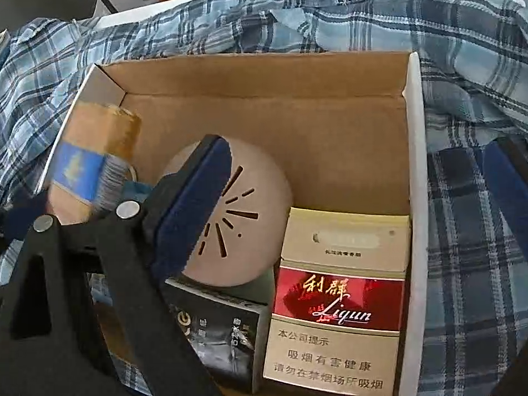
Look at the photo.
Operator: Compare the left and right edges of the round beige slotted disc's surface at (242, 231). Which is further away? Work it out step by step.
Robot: Normal (right, down, forward): [-0.34, -0.20, -0.92]
Result: left
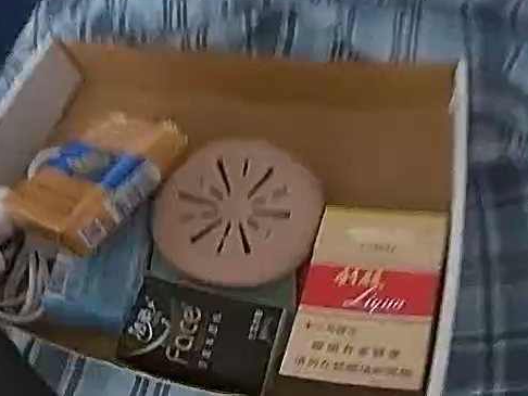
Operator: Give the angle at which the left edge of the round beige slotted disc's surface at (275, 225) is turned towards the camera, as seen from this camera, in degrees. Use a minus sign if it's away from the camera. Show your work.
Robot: Normal (right, down, forward): [-0.20, -0.38, -0.90]
Result: -11
